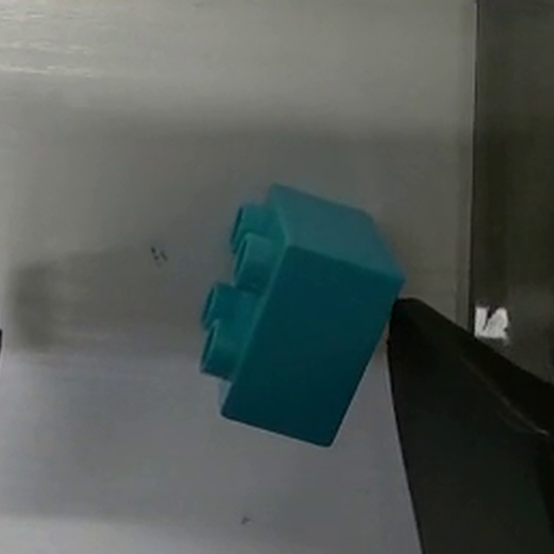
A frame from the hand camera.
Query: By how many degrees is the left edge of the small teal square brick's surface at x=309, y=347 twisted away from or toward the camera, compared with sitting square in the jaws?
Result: toward the camera by 3 degrees
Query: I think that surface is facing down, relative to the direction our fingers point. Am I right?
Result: nope
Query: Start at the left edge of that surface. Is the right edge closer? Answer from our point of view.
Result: nope
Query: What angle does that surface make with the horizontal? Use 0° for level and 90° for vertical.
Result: 3 degrees
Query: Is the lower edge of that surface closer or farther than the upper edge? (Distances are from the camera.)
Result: farther
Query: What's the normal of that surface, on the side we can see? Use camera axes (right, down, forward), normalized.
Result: [0.11, 0.42, -0.90]
